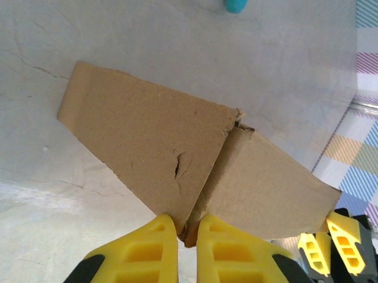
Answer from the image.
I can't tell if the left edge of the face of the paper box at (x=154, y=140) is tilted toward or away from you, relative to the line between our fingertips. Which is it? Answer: Away.
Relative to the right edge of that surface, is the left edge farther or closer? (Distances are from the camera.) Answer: Farther.
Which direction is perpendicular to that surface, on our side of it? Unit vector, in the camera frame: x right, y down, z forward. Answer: x=-0.64, y=-0.13, z=-0.76
